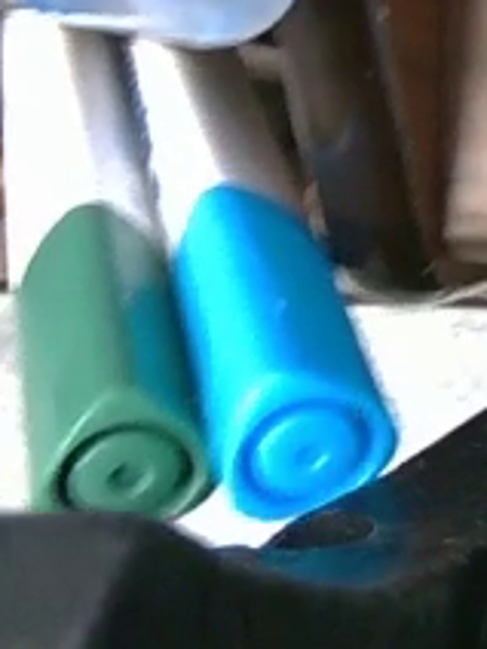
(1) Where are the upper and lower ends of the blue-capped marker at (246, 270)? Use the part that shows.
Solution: (171, 33) and (322, 504)
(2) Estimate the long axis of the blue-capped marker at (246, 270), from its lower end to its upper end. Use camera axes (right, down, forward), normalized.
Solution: x=-0.20, y=-0.65, z=0.73
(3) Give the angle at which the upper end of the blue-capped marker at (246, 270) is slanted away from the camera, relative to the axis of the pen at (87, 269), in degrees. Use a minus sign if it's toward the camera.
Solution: -2
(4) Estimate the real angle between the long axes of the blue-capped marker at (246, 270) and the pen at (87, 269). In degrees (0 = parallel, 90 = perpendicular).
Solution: 2 degrees
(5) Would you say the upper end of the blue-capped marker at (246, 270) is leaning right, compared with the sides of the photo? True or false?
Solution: false
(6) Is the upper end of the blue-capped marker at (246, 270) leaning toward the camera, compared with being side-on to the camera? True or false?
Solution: false
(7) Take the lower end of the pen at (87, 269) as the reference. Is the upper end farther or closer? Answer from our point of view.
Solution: farther
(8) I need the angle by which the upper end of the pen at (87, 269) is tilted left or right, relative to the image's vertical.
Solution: 8 degrees left
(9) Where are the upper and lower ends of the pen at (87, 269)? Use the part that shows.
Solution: (51, 11) and (125, 527)
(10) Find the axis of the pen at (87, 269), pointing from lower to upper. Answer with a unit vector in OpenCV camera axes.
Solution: x=-0.18, y=-0.64, z=0.75
